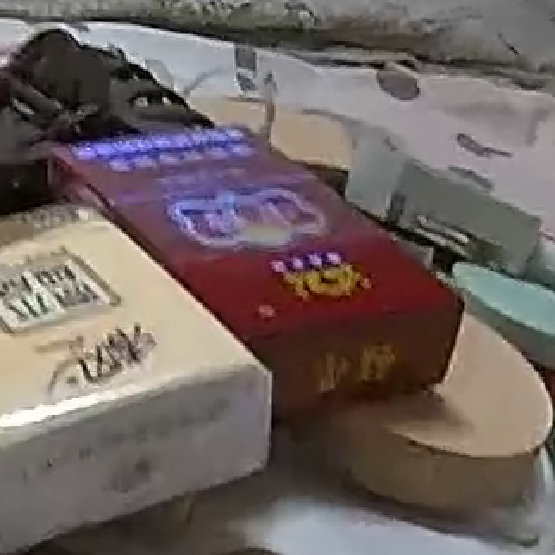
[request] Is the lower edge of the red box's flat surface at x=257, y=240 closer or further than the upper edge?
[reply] Closer.
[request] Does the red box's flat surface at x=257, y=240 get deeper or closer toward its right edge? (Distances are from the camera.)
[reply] Deeper.
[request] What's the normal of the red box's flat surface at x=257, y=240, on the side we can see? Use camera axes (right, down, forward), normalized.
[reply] (0.14, -0.85, -0.50)
